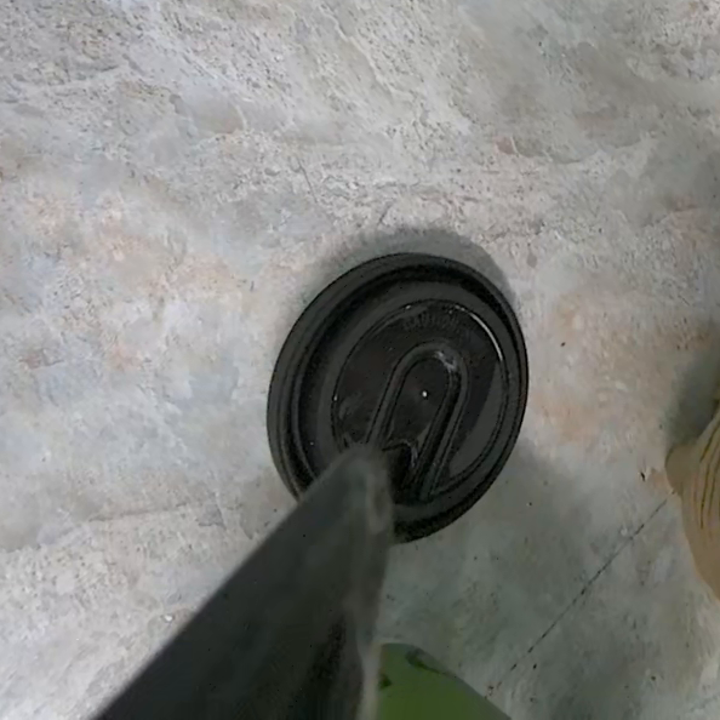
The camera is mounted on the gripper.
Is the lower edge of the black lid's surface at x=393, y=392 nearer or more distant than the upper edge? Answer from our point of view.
More distant.
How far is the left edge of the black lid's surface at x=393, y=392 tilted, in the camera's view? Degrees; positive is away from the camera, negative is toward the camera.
-18
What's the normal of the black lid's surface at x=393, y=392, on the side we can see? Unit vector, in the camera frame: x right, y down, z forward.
x=0.28, y=0.11, z=-0.95
